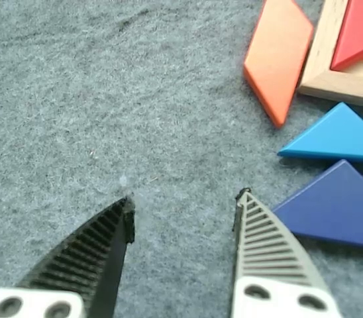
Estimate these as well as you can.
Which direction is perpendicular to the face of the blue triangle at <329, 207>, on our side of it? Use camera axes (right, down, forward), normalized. (-0.17, -0.21, -0.96)
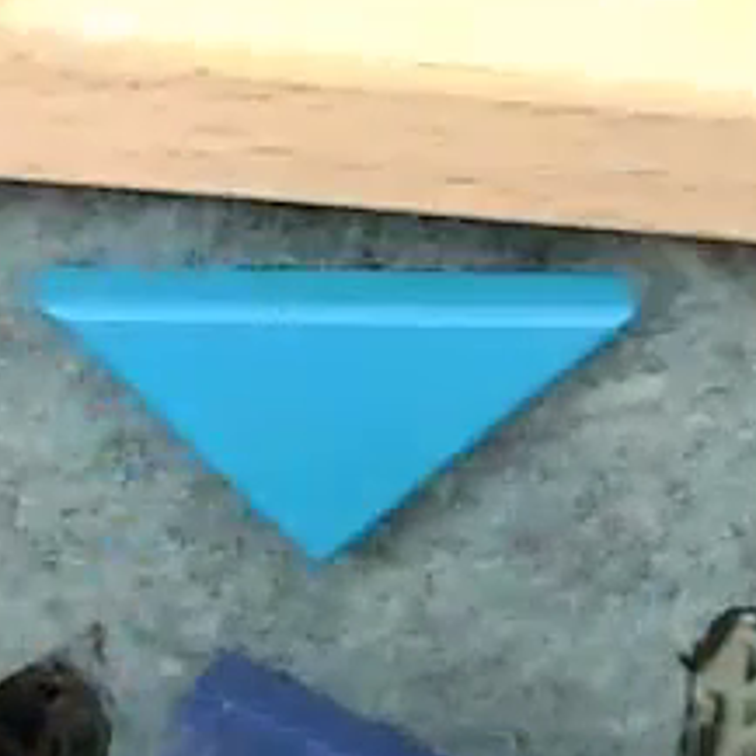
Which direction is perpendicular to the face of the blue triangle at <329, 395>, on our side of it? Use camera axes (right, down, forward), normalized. (0.09, 0.47, -0.88)
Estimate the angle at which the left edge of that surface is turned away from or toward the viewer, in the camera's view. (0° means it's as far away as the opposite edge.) Toward the viewer by 4°.
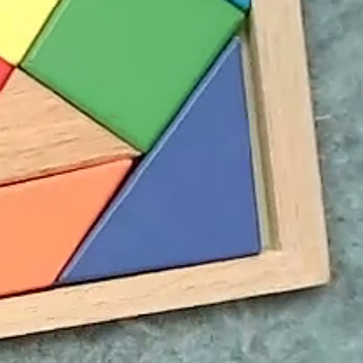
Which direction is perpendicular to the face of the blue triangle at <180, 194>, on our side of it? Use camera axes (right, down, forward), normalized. (0.21, 0.09, -0.97)
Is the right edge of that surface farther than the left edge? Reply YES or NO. YES
